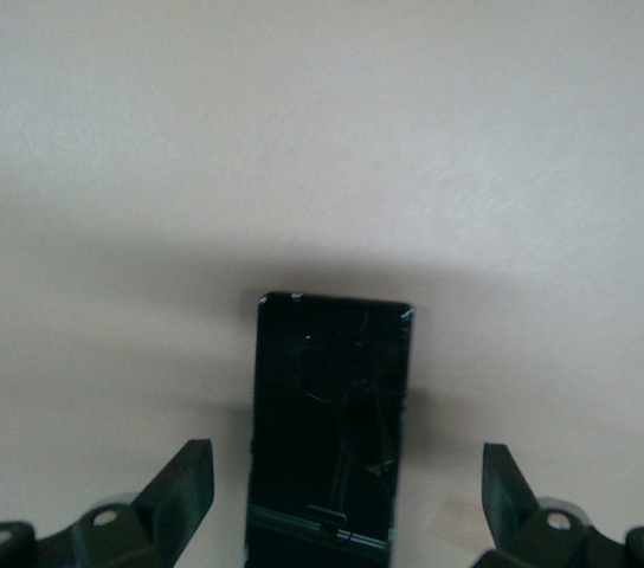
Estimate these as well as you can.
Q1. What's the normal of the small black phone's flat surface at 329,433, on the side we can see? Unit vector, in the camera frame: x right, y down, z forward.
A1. [-0.25, 0.07, -0.97]

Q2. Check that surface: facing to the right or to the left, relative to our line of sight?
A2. Left.

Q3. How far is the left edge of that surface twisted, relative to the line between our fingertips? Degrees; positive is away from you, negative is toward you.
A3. 8

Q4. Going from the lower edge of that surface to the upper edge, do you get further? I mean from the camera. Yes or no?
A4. No.

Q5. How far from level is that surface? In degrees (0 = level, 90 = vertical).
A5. 4 degrees.

